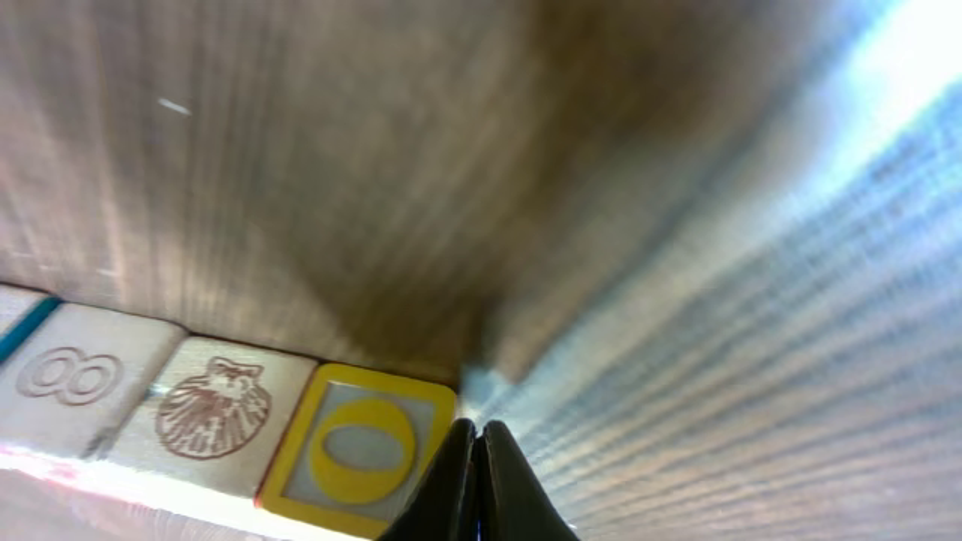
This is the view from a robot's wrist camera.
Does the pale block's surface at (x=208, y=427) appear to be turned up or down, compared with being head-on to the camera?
up
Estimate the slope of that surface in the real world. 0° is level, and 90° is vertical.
82 deg
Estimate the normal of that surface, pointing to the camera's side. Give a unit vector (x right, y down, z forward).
[0.09, -0.53, -0.84]
